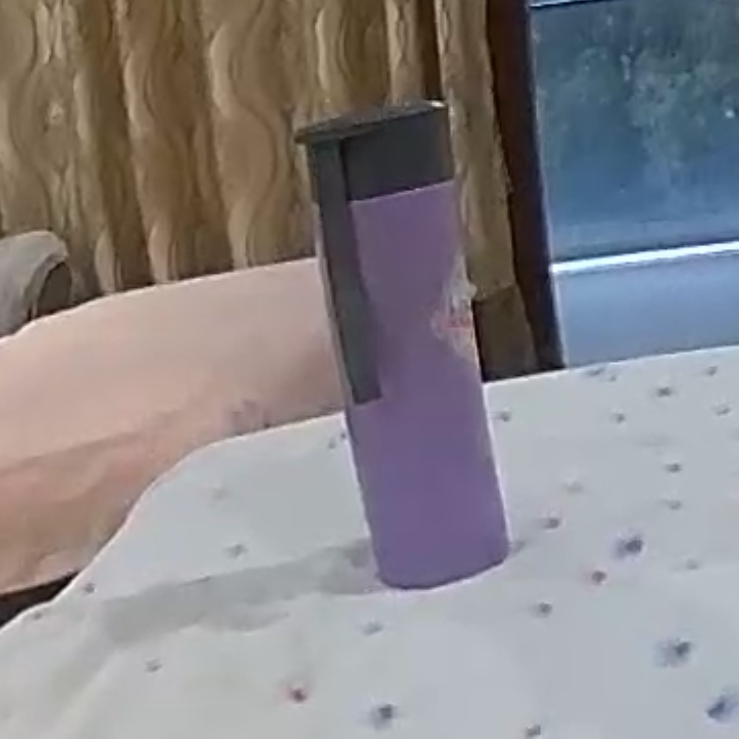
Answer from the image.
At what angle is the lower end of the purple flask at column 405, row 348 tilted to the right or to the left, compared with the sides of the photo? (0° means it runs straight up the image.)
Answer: Right by 9 deg.
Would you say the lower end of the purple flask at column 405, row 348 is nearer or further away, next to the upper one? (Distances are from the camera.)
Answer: Further away.
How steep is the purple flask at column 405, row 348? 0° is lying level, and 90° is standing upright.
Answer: 90 deg.
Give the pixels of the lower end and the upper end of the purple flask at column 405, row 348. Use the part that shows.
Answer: column 452, row 583 and column 375, row 109
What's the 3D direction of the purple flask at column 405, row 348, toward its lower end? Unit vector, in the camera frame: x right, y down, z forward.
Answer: x=0.20, y=0.95, z=0.23
